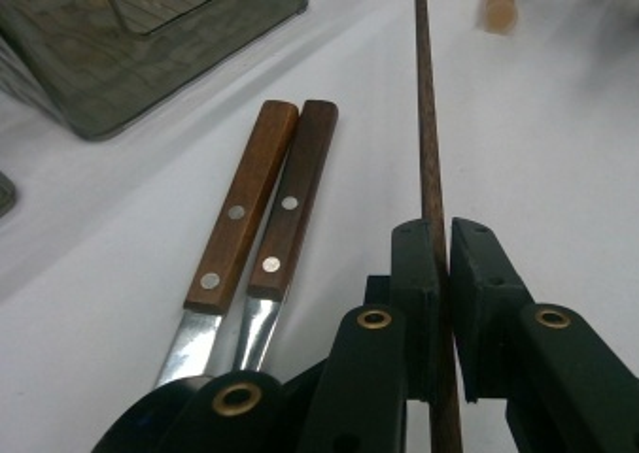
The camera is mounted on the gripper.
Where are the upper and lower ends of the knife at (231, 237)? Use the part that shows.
(282, 100) and (175, 389)
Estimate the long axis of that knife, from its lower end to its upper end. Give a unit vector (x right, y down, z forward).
x=0.22, y=-0.86, z=0.46
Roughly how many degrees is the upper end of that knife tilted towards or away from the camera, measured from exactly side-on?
26 degrees away
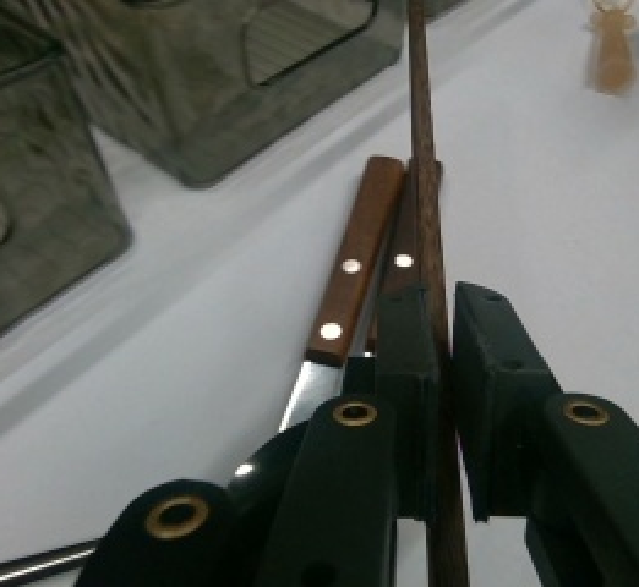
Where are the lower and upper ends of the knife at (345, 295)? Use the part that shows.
(300, 435) and (390, 157)
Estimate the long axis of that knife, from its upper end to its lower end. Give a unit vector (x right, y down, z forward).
x=-0.29, y=0.82, z=-0.49
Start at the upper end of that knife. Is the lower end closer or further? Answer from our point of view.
closer
